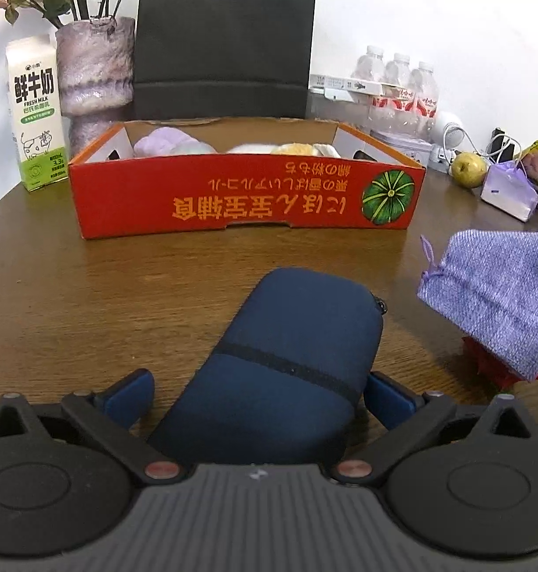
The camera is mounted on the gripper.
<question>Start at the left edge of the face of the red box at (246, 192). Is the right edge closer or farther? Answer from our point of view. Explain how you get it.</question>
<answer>Normal (right, down, forward): [0.20, 0.64, -0.74]
Result: Farther.</answer>
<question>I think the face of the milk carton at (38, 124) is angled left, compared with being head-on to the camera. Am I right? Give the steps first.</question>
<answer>Normal (right, down, forward): [0.74, 0.44, -0.51]
Result: No.</answer>
